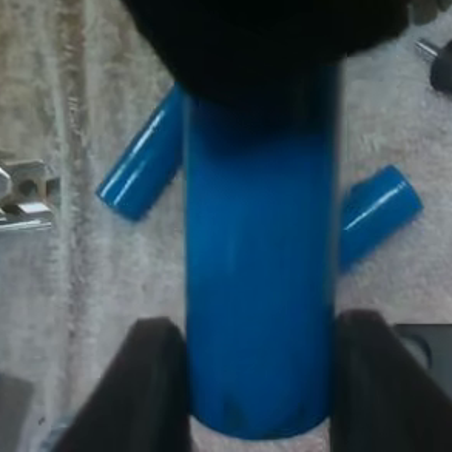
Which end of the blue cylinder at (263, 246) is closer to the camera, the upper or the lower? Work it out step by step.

Ends: lower (263, 440); upper (263, 66)
Axis, upper to lower (right, down, forward): [0.01, 0.94, 0.34]
Result: The upper end

